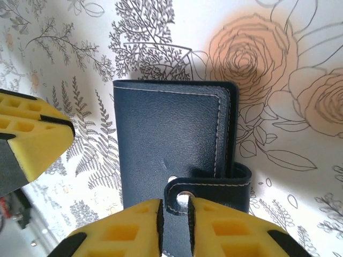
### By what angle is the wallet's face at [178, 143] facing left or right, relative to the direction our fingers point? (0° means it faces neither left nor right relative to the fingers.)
34° left

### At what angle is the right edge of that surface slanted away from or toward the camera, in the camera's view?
34° toward

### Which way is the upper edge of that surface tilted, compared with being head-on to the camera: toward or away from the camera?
toward

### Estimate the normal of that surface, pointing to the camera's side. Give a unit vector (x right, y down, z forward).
x=-0.56, y=0.24, z=-0.80

